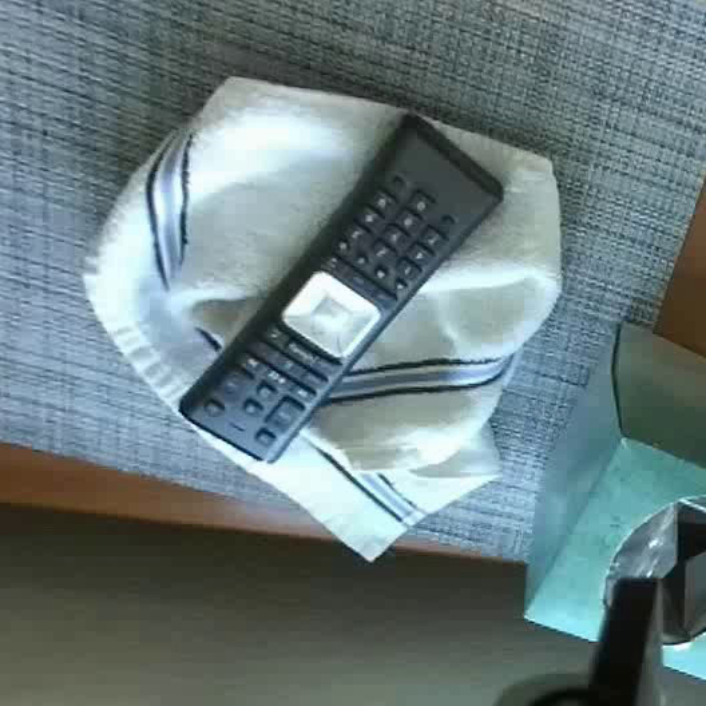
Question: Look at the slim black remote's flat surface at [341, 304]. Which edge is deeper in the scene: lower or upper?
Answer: Lower.

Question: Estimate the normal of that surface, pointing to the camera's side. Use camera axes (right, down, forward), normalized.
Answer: [-0.16, 0.44, -0.88]

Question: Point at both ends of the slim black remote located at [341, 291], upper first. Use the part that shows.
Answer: [459, 148] and [219, 439]

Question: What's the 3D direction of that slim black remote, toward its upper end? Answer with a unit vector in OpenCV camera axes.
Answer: [0.56, -0.69, -0.46]

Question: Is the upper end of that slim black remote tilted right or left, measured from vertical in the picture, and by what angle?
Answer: Right by 40 degrees.

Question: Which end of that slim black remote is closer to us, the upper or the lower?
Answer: Upper.

